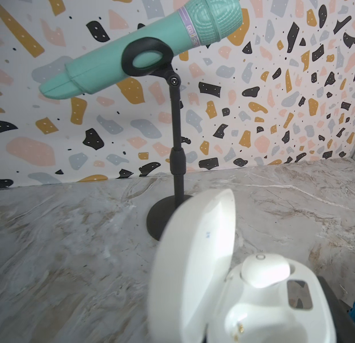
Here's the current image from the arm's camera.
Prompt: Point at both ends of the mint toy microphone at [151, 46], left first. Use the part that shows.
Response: [44, 95] and [240, 7]

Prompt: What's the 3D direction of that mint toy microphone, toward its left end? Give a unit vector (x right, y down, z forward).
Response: (-0.84, 0.46, 0.29)

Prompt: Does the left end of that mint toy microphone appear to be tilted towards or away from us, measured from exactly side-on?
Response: away from us

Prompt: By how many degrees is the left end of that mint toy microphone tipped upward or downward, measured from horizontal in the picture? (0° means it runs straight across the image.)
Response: downward by 24°

